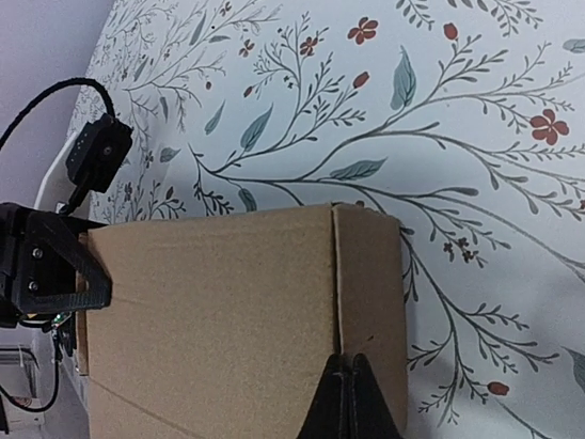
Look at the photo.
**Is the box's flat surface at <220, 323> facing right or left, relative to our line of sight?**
left

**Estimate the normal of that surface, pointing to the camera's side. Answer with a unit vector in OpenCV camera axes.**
x=-0.59, y=-0.10, z=-0.80

